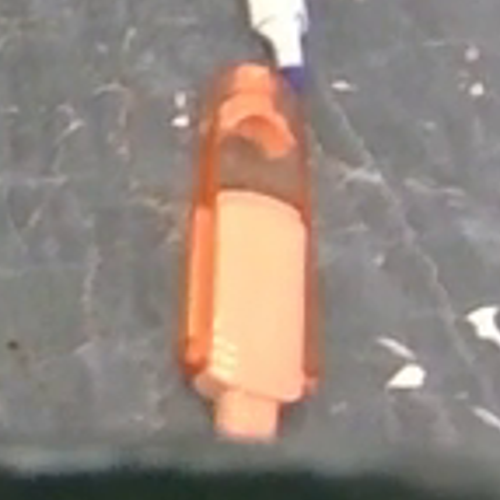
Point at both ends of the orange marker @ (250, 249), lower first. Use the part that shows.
(245, 438) and (254, 65)
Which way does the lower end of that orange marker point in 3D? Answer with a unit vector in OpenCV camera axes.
(-0.06, 0.87, -0.50)
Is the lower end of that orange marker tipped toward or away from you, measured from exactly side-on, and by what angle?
30 degrees toward me.
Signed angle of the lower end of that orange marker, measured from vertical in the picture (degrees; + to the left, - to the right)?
1
